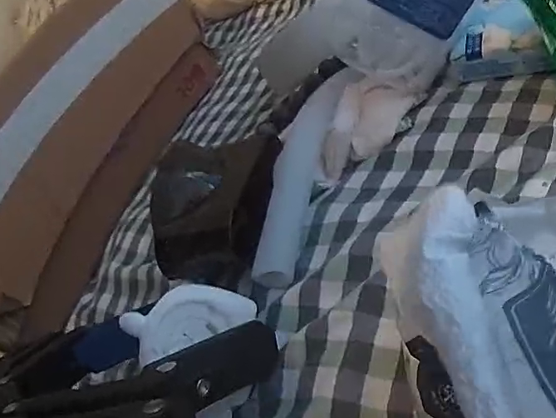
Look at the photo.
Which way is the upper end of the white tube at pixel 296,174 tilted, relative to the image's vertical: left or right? Right.
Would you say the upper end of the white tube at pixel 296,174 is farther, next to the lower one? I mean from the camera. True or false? True.
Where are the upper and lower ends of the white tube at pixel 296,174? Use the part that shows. 333,64 and 271,288
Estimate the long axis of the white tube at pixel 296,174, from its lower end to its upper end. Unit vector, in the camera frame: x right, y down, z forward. [0.21, -0.85, 0.49]
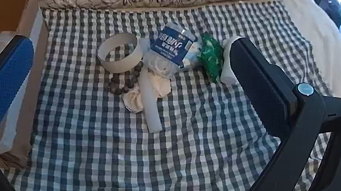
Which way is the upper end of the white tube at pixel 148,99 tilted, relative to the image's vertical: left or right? Left.
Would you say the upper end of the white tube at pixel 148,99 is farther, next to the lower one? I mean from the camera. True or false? True.
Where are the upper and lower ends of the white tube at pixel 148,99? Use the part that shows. 141,66 and 155,132
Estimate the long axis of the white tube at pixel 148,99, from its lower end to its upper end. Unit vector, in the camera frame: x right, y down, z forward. [-0.24, -0.93, 0.29]
